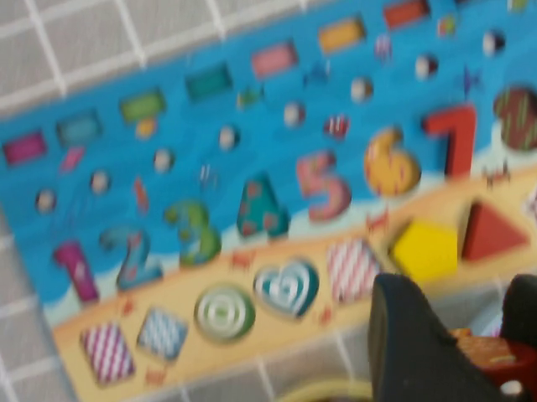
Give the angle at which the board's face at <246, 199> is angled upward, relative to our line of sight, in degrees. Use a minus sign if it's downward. 1
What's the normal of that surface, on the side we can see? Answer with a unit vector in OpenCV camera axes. (-0.09, -0.01, -1.00)
